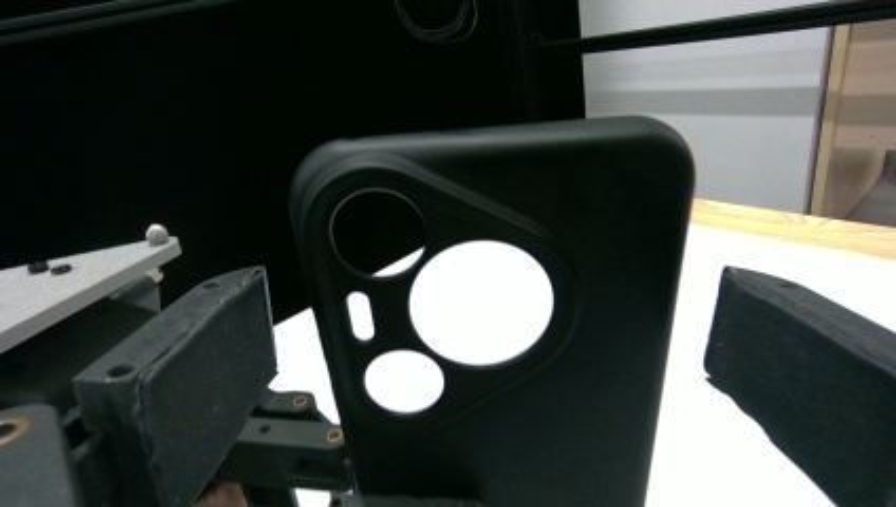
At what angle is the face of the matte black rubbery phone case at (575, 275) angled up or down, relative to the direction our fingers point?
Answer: Down by 1 degree.
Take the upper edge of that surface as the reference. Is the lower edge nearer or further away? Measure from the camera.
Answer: Further away.
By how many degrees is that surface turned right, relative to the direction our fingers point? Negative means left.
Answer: -3
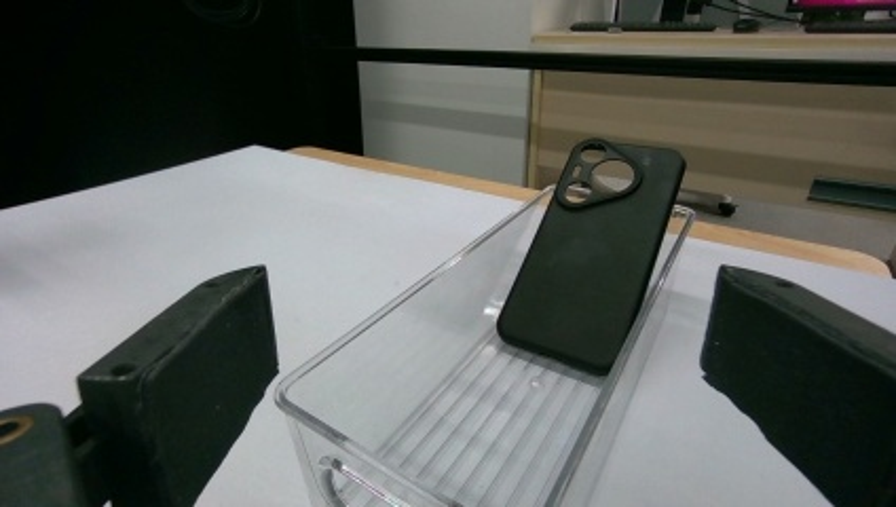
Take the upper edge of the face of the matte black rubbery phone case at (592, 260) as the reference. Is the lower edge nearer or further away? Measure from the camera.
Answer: Nearer.
